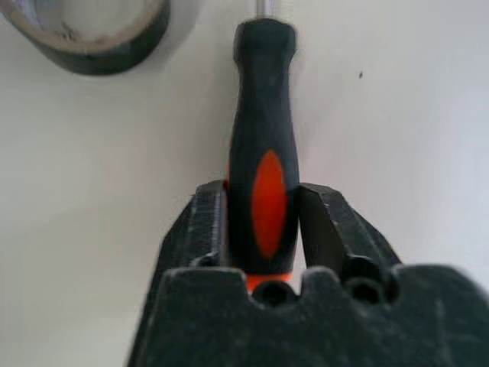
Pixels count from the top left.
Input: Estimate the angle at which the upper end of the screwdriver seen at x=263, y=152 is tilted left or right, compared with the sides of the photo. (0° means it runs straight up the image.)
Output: 0 degrees
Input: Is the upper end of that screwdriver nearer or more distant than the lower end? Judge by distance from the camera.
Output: more distant
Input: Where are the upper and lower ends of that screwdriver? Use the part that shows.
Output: x=264, y=0 and x=262, y=291
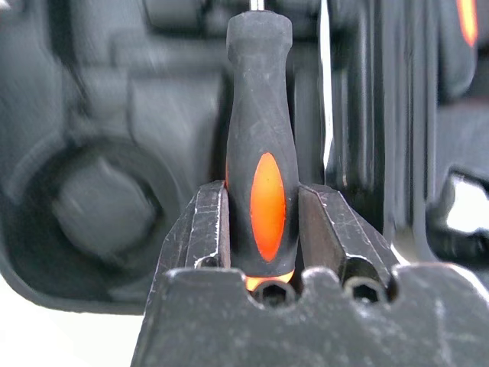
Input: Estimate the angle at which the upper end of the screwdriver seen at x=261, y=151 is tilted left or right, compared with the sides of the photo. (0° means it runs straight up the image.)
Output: 2 degrees left
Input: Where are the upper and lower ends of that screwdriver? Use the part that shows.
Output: x=255, y=0 and x=267, y=289
